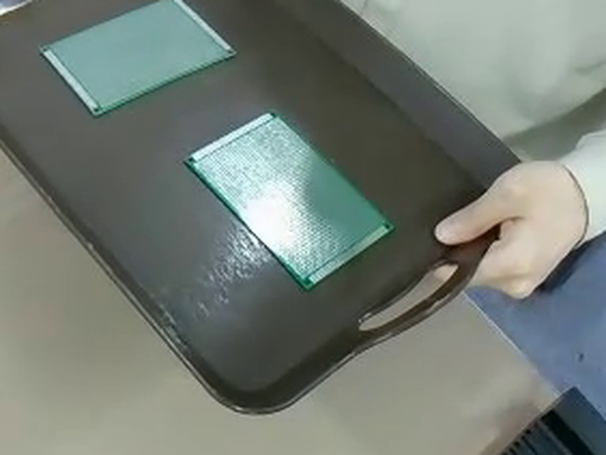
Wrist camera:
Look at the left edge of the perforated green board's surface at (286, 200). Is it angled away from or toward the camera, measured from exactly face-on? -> toward the camera
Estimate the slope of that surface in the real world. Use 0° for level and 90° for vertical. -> 8 degrees
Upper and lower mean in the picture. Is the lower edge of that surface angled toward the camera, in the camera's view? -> yes
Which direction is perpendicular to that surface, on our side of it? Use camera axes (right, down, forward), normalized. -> x=0.21, y=-0.57, z=-0.80
